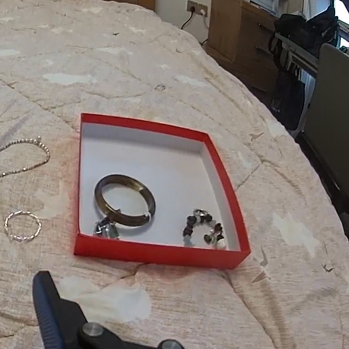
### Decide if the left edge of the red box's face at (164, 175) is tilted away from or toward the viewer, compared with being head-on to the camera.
toward

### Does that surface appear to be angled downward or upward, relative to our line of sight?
up

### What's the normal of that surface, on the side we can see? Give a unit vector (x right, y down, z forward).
(0.36, -0.71, -0.60)

